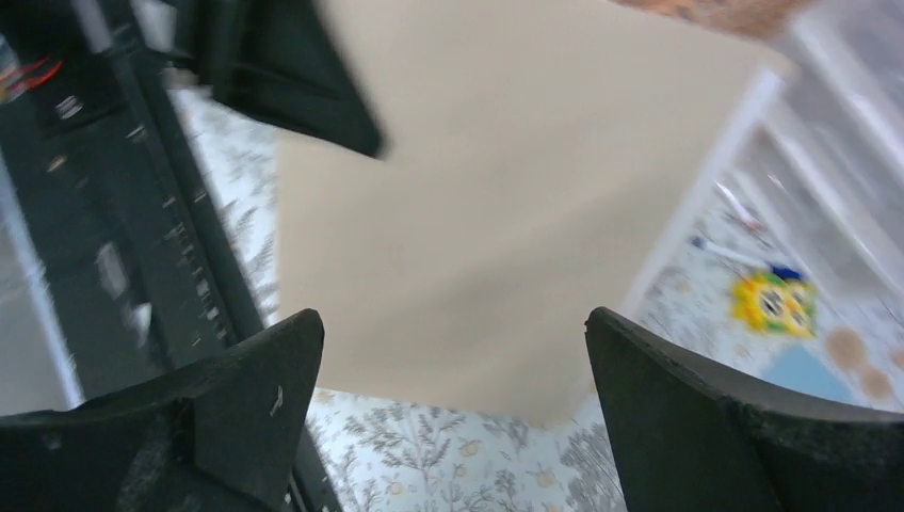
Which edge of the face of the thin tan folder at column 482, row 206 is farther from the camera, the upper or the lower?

the lower edge

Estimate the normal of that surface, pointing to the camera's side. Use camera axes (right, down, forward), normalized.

x=-0.03, y=0.60, z=-0.80

